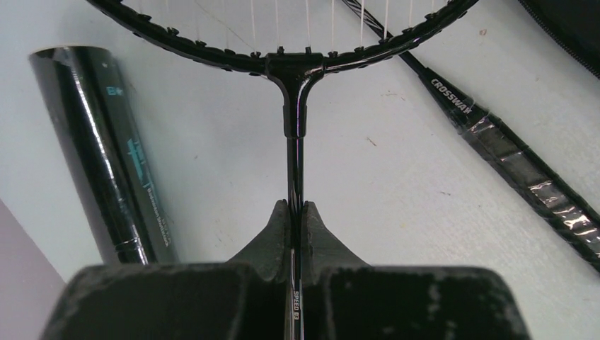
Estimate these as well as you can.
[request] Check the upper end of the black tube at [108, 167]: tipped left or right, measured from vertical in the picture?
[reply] Left
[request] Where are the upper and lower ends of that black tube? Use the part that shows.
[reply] [69, 46] and [143, 274]
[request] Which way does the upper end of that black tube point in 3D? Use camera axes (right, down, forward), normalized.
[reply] x=-0.20, y=-0.96, z=-0.18
